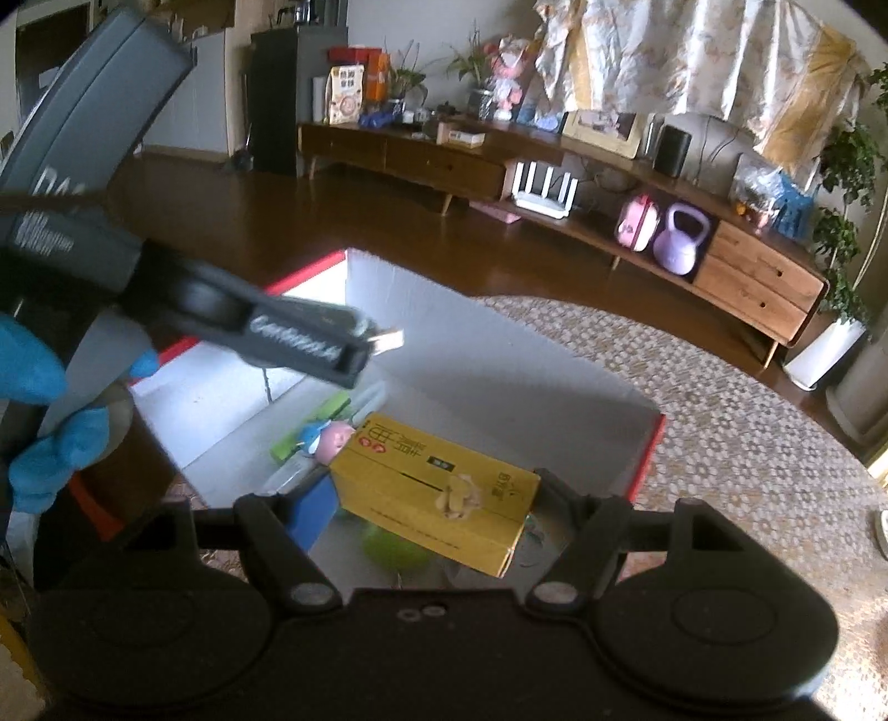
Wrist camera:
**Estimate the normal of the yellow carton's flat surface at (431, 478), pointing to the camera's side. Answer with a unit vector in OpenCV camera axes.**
(0.00, -0.76, -0.65)

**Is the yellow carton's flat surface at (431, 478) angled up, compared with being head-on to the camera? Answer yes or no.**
yes

